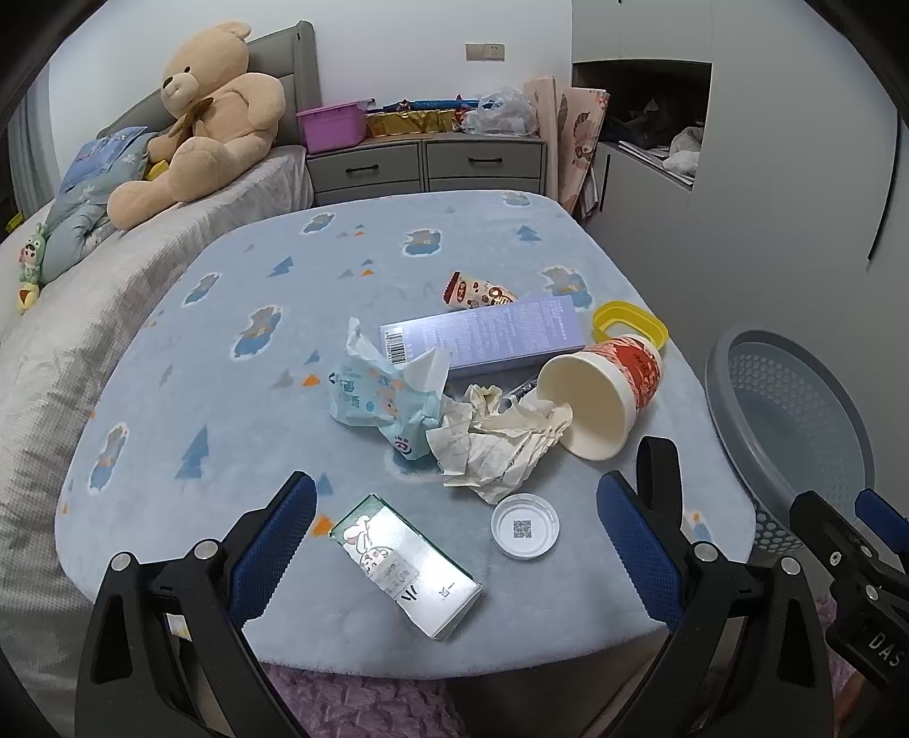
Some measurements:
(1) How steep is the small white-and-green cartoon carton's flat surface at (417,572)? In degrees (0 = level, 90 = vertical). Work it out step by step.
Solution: Normal (right, down, forward): x=-0.10, y=-0.65, z=-0.75
Up: x=-0.03, y=-0.69, z=-0.72
Result: 5°
